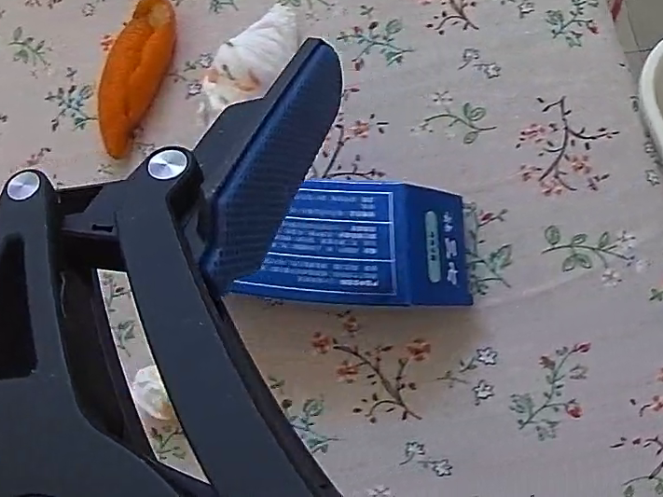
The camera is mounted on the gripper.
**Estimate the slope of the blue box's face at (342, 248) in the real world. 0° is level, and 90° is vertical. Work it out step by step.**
Normal (right, down, forward): (-0.19, -0.14, -0.97)
Up: (-0.21, -0.16, -0.97)
Result: 2 degrees

